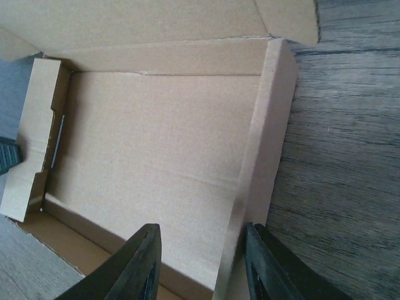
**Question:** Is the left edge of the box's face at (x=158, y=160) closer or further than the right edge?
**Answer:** further

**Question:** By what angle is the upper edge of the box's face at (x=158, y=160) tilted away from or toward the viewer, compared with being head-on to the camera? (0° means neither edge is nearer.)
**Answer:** 6° away from the viewer

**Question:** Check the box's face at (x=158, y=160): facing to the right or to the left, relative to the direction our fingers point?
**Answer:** to the left

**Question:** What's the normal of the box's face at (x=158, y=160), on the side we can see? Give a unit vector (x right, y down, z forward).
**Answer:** (-0.51, -0.12, -0.86)

